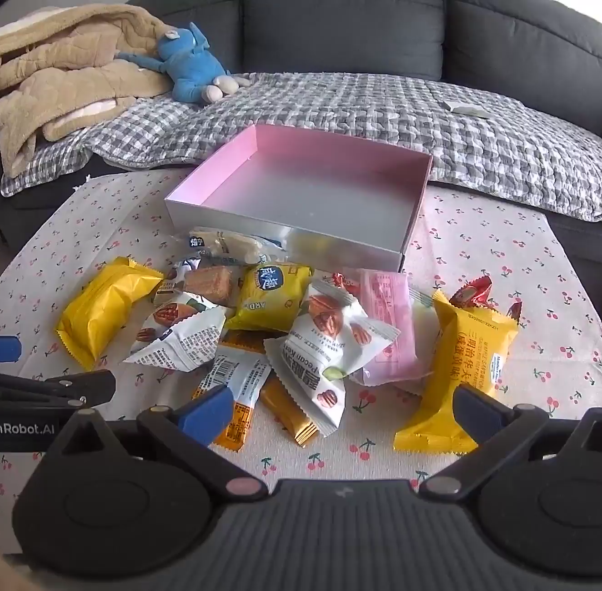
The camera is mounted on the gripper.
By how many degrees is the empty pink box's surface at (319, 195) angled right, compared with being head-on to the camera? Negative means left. -1
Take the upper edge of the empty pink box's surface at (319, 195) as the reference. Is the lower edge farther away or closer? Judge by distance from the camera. Closer.
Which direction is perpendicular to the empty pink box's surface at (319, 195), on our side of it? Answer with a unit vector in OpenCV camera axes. x=-0.06, y=-0.60, z=-0.79
